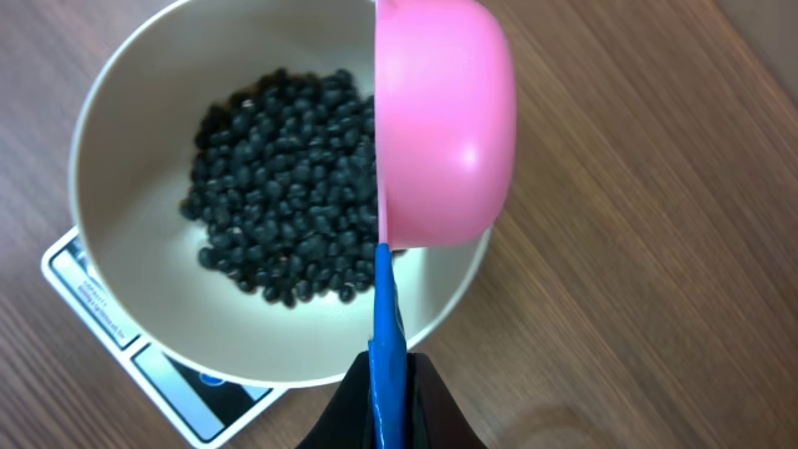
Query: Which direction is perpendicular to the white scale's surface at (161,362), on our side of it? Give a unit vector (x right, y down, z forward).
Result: x=0.02, y=0.03, z=-1.00
